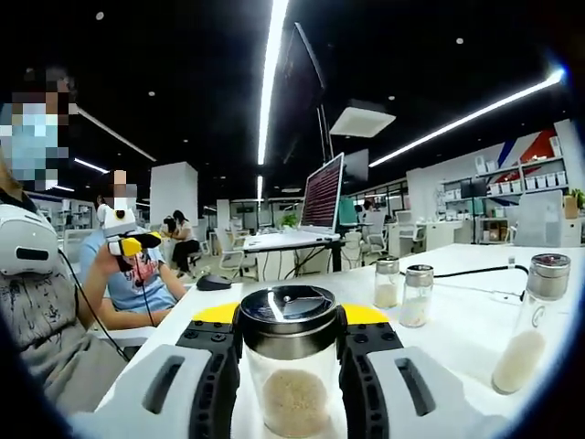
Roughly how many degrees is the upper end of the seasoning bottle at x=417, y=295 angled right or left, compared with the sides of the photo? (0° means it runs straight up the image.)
7 degrees right.
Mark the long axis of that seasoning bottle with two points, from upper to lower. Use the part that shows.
x=420, y=264 and x=412, y=326
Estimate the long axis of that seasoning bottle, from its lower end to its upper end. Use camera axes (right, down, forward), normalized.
x=-0.04, y=-1.00, z=0.04
